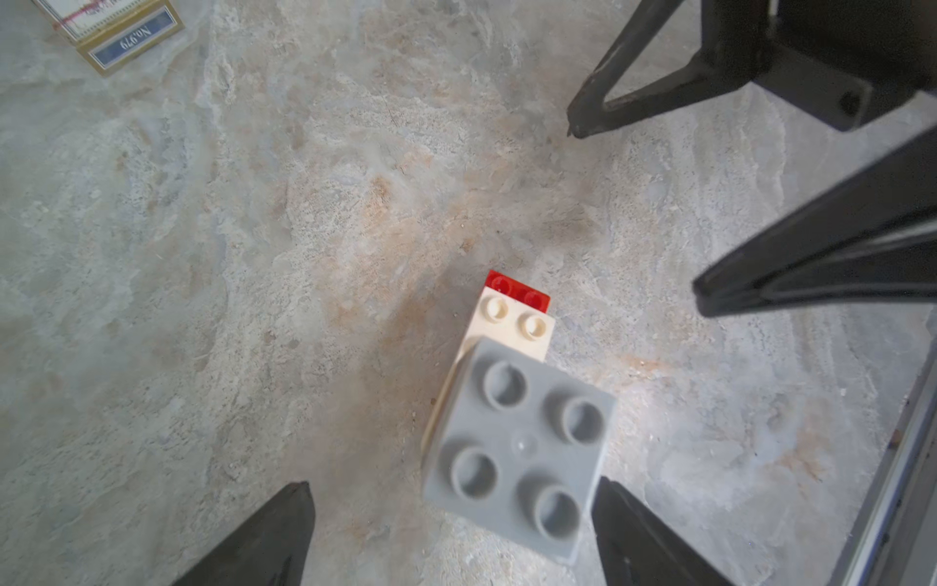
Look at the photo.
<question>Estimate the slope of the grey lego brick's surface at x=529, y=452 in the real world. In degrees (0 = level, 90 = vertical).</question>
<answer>5 degrees</answer>
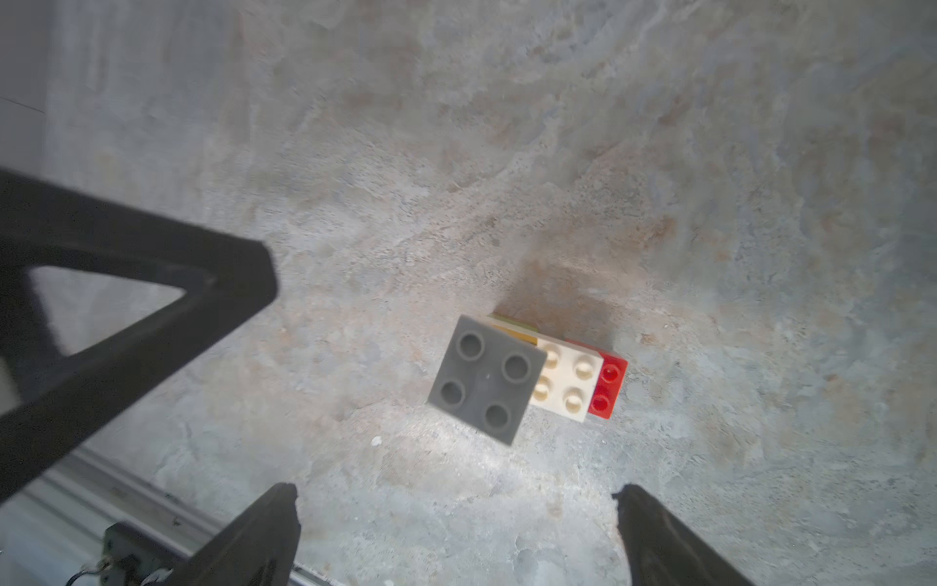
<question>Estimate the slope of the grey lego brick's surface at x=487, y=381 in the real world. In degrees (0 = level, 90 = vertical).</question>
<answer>2 degrees</answer>
